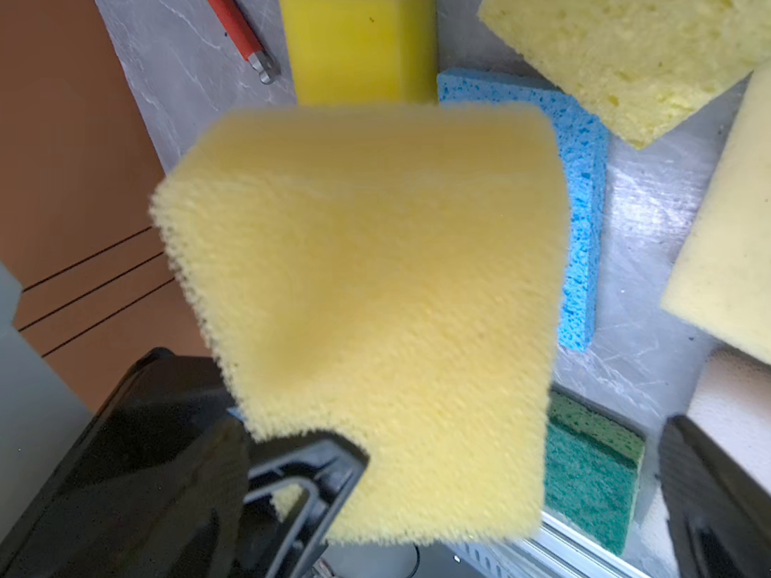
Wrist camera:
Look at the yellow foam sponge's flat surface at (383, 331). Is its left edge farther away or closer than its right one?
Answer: farther away
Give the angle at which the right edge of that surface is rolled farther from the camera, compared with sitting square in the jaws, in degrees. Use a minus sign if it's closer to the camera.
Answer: -3
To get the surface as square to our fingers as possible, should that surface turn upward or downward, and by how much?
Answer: turn it up by 4 deg
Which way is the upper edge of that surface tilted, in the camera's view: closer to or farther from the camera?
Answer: closer
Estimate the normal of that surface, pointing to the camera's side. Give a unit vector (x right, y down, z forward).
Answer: x=-0.14, y=0.70, z=-0.70
